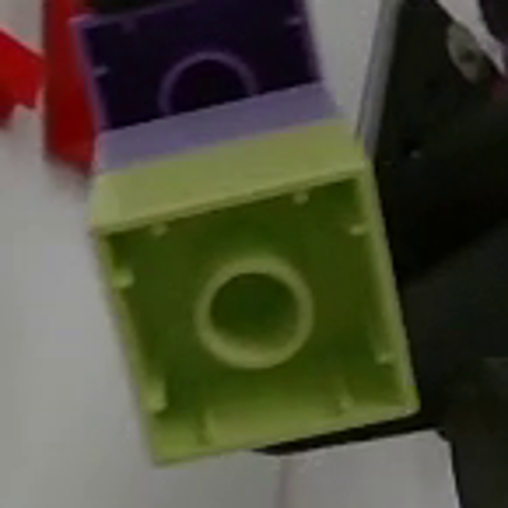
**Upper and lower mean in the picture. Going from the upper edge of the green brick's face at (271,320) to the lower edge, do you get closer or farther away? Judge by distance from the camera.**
farther away

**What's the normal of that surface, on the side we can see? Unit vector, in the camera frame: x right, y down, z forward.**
x=0.01, y=0.35, z=-0.94

